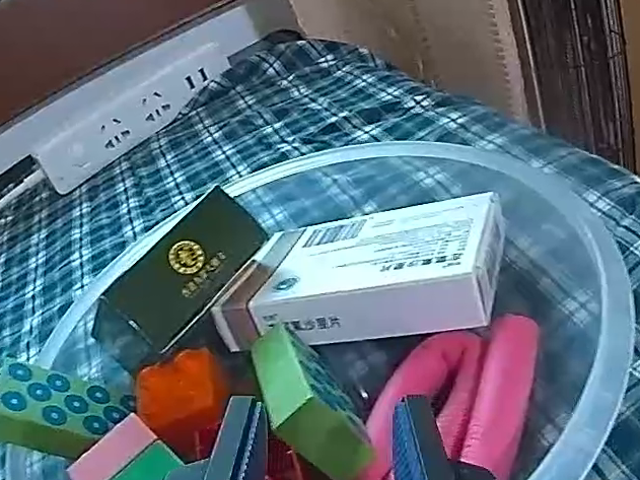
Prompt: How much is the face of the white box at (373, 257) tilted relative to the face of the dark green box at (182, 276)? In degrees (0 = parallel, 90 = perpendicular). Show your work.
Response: Normal (right, down, forward): [-0.35, -0.85, -0.39]
Other normal: [0.41, -0.32, -0.86]
Result: 63°

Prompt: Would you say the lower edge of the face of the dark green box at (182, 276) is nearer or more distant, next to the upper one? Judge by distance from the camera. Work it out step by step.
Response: Normal (right, down, forward): [0.41, -0.32, -0.86]
Result: nearer

